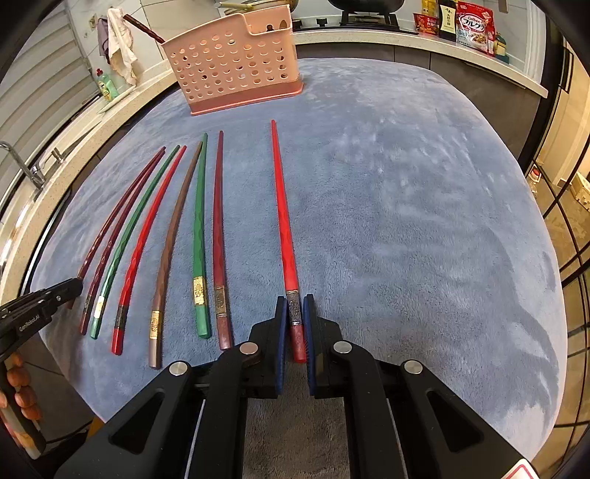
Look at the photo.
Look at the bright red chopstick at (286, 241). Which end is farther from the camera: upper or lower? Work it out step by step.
Ends: upper (272, 119); lower (301, 363)
Axis, lower to upper (right, down, forward): [-0.12, -0.82, 0.56]
Result: Upper

